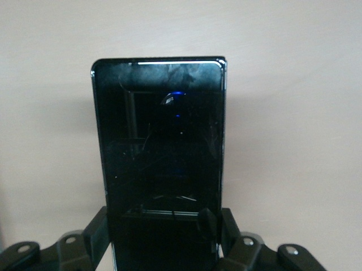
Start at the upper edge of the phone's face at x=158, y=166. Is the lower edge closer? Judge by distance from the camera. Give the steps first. Normal (right, down, forward): [-0.04, 0.26, -0.97]
Result: no
